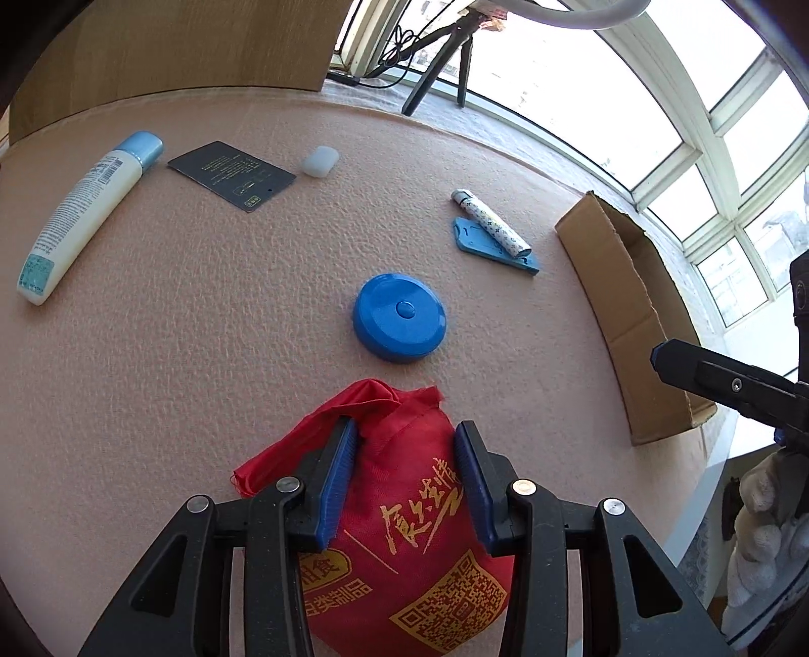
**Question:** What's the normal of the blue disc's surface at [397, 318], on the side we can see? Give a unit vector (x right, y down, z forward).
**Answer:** [0.37, -0.45, -0.81]

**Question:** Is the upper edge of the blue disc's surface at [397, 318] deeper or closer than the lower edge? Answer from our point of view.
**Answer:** deeper

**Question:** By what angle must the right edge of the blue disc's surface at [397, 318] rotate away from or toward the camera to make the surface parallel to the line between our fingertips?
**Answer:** turn it 21° toward the camera

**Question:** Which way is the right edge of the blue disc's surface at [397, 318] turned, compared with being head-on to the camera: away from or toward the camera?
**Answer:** away from the camera

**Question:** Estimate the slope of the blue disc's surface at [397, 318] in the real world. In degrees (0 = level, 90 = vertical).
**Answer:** 1°

